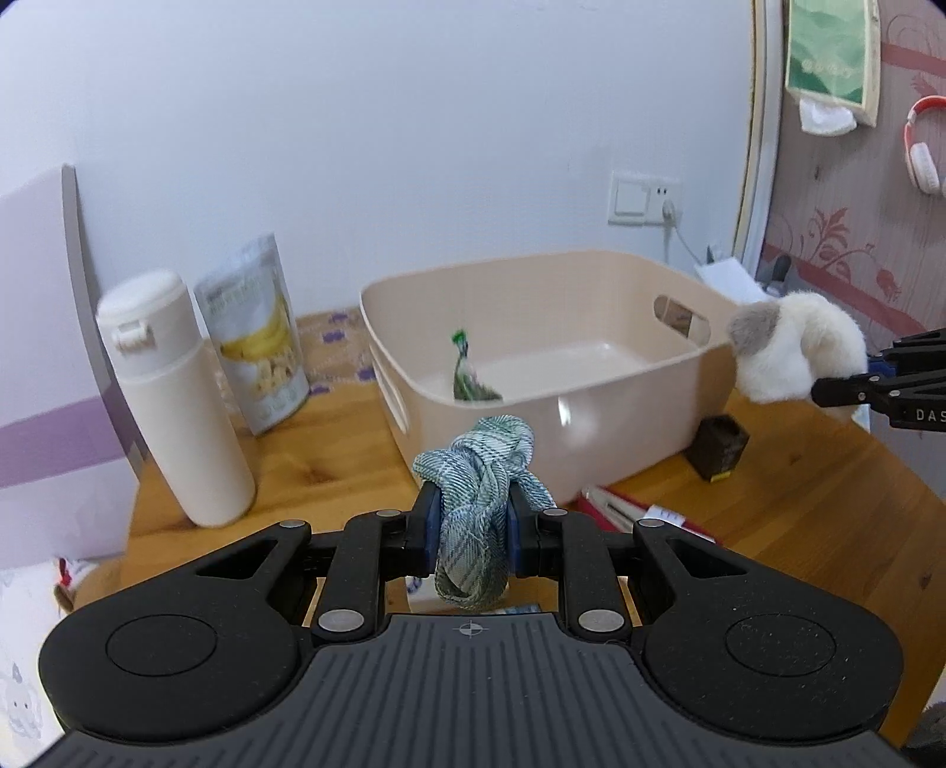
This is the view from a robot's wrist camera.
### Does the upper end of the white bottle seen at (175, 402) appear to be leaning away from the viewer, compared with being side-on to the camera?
No.

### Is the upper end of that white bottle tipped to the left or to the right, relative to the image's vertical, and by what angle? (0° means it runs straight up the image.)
To the left by 20°.

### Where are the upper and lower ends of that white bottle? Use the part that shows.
(138, 276) and (228, 523)

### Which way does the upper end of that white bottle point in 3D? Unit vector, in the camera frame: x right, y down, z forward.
x=0.05, y=-0.83, z=-0.55

